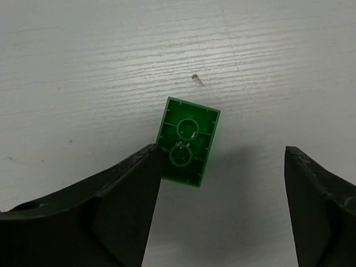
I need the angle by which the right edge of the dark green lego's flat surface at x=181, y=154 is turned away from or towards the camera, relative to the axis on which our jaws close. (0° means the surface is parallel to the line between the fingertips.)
Away by 8 degrees.

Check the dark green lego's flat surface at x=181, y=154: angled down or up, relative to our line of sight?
Down.

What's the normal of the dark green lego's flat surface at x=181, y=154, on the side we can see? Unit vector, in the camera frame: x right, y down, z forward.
x=-0.05, y=0.12, z=-0.99

